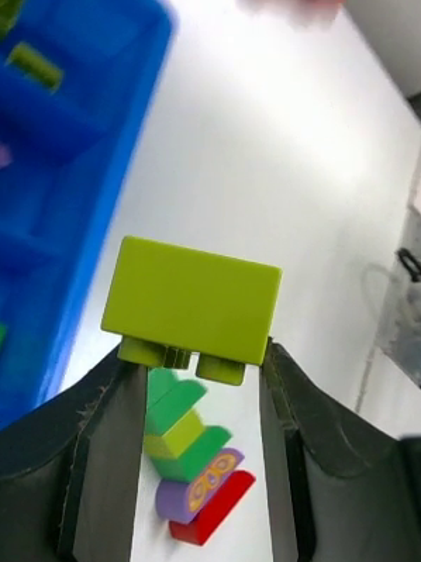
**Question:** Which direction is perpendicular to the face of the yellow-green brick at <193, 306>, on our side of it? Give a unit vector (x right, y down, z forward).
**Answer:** x=-0.11, y=-0.05, z=-0.99

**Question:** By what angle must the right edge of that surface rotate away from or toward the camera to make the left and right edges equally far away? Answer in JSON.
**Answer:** {"turn": "away", "degrees": 8}

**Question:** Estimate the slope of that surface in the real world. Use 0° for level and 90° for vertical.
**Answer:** 48°

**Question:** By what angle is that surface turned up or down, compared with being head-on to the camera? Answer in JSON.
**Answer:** {"direction": "none", "degrees": 0}

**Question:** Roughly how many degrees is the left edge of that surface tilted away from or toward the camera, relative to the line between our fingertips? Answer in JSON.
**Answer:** {"direction": "away", "degrees": 5}

